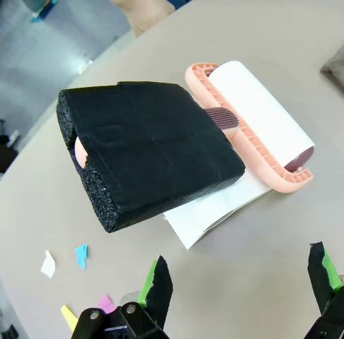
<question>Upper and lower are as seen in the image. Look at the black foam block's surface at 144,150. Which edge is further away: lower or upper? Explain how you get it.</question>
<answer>Normal (right, down, forward): x=0.39, y=-0.54, z=-0.74
Result: upper</answer>
